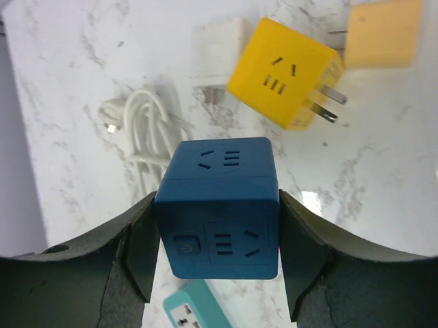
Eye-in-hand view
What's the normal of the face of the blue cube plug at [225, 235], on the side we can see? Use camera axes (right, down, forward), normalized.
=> [-0.08, 0.50, -0.86]
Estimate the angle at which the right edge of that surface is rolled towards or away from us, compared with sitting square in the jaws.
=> towards us by 4 deg
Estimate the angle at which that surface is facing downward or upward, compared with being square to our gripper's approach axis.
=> upward by 20 deg
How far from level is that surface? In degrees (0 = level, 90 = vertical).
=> 34 deg
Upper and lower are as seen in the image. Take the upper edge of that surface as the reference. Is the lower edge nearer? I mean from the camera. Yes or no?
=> no
